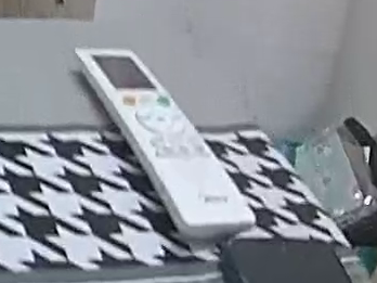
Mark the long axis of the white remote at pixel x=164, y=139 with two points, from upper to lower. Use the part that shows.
x=90, y=37 and x=229, y=245
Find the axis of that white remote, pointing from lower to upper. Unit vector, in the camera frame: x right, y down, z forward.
[-0.43, -0.55, 0.72]
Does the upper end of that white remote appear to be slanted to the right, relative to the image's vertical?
nope
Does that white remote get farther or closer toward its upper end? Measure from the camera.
farther
